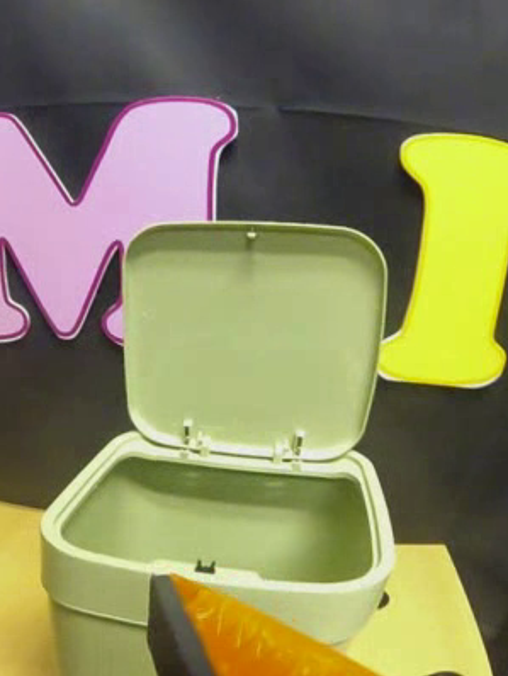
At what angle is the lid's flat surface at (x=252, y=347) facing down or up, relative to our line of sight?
17 degrees down
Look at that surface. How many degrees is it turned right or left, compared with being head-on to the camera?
4 degrees left
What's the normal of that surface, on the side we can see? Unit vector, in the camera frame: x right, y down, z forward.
x=-0.06, y=0.27, z=-0.96
